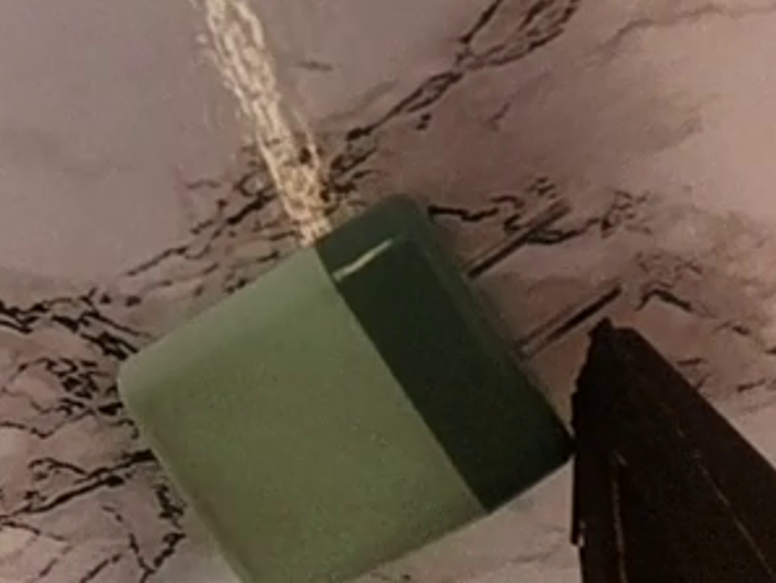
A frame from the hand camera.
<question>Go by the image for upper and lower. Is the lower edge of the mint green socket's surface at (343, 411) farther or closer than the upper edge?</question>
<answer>Farther</answer>
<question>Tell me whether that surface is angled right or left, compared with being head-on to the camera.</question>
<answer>Left</answer>
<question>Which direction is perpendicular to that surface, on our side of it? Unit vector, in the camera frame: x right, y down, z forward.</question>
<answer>x=-0.10, y=0.13, z=-0.99</answer>
